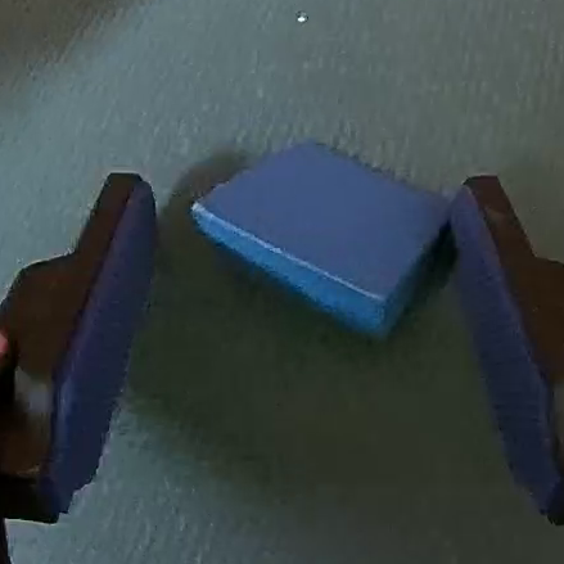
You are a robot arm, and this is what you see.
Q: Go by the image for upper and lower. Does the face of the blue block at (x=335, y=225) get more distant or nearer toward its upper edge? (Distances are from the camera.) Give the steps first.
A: Normal (right, down, forward): (-0.02, -0.61, -0.79)
Result: more distant
